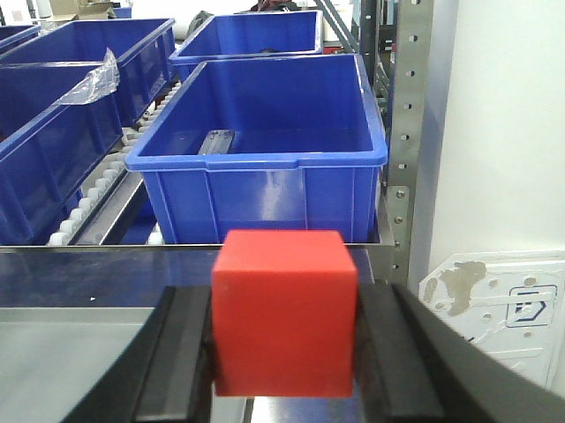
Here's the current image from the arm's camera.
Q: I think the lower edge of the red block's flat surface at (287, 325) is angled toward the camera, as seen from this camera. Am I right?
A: nope
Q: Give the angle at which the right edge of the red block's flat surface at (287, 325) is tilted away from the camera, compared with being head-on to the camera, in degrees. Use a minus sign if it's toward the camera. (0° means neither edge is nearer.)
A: 7
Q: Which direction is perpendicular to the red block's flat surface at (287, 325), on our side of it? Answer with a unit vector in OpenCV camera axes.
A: x=0.08, y=0.44, z=-0.89
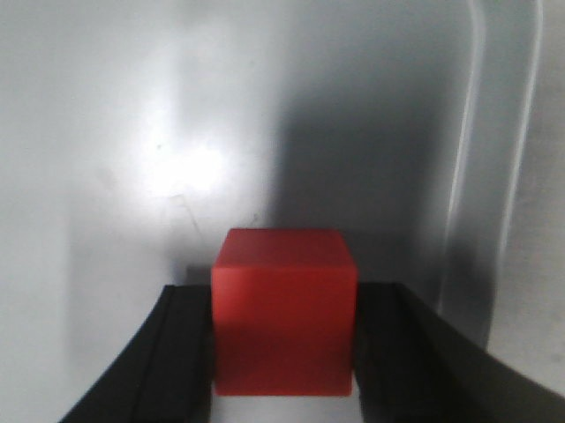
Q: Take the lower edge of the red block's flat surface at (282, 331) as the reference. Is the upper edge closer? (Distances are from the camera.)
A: yep
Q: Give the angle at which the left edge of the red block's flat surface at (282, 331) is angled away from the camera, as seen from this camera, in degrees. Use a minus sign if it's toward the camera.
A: -1
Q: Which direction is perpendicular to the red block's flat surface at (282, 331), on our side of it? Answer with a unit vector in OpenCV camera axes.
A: x=0.01, y=0.23, z=-0.97
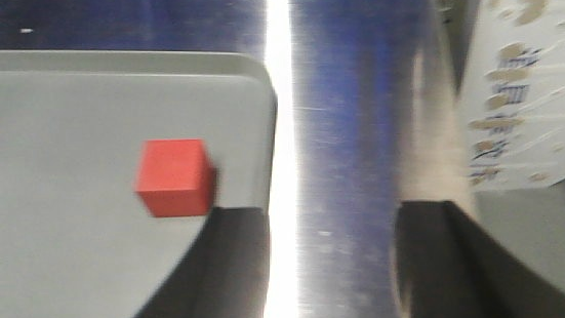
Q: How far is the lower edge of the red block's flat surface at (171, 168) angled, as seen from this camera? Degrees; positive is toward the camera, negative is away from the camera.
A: 31
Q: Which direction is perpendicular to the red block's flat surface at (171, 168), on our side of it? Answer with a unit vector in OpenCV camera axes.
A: x=-0.02, y=-0.51, z=-0.86
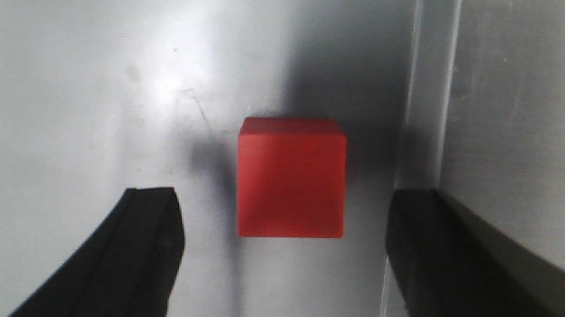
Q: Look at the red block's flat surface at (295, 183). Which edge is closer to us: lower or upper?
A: the upper edge
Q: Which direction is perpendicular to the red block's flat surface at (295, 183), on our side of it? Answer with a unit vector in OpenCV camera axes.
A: x=-0.03, y=0.20, z=-0.98
